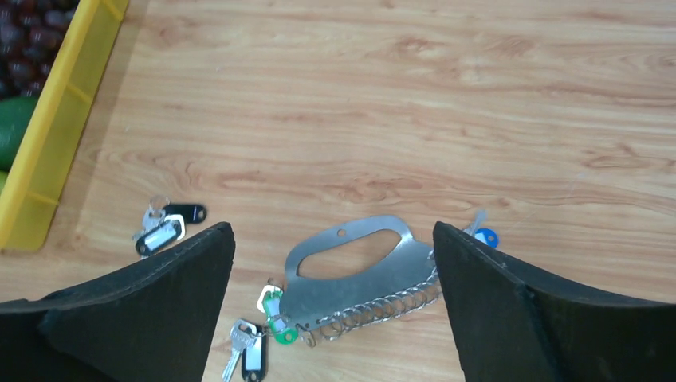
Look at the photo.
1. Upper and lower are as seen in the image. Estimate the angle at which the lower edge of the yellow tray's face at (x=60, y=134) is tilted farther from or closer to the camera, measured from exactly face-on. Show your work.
Normal (right, down, forward): x=0.99, y=0.11, z=0.13
Result: 8° farther
